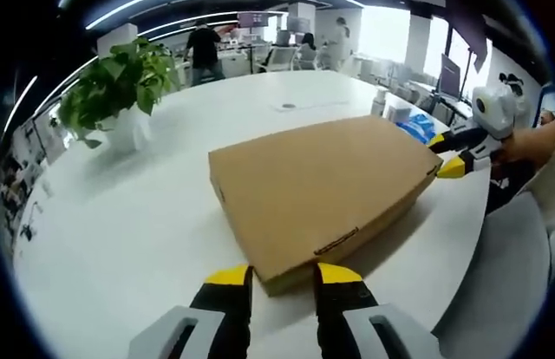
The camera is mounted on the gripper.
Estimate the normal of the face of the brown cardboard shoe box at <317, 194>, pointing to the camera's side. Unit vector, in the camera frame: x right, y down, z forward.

x=-0.01, y=-0.72, z=-0.69

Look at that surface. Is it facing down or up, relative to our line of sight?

up

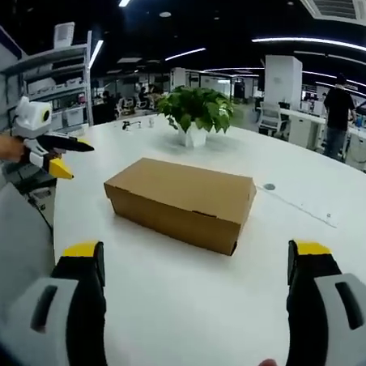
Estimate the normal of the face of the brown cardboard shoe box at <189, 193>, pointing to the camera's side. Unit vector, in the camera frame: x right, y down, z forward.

x=-0.03, y=-0.86, z=-0.51

